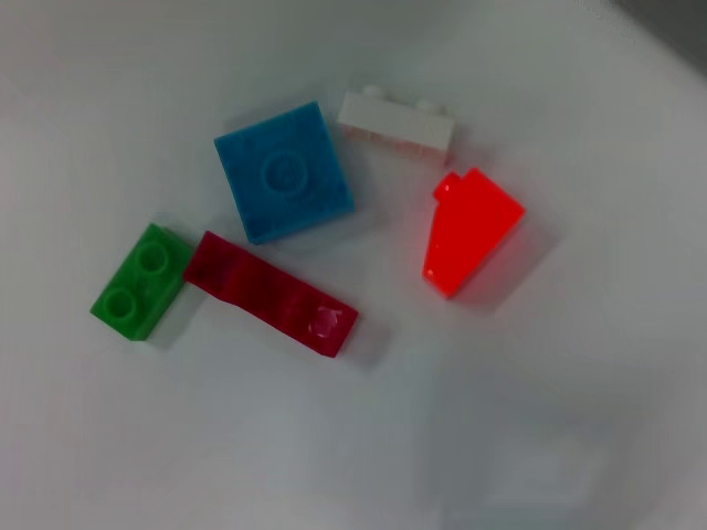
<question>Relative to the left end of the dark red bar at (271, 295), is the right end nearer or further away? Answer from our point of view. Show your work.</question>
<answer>Ends: right (345, 339); left (194, 251)
Axis, left to right (right, down, forward): [0.86, 0.50, -0.10]
Result: Nearer</answer>
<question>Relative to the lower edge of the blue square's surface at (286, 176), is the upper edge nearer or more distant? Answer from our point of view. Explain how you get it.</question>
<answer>Normal (right, down, forward): [-0.09, -0.09, -0.99]
Result: More distant</answer>
